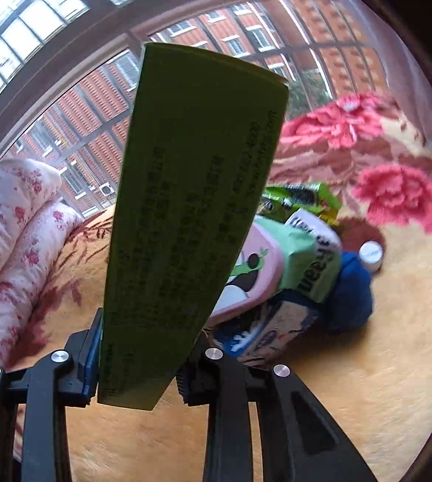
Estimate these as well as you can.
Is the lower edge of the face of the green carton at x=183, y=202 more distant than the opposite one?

yes

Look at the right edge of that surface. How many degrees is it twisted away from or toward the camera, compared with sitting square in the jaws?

3 degrees toward

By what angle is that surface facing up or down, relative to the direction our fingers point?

16 degrees down

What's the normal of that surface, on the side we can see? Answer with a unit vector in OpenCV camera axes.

x=0.25, y=0.44, z=-0.86

